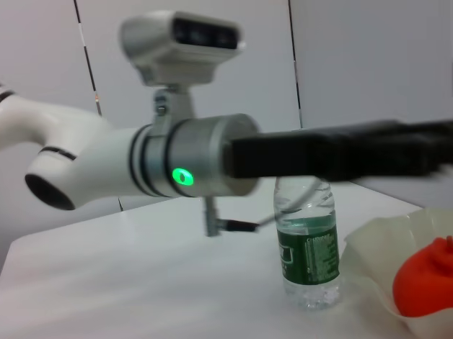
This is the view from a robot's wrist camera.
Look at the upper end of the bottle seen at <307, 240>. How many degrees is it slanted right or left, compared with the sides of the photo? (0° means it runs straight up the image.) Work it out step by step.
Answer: Ends: upper <301, 175>; lower <314, 309>
Result: left by 6°
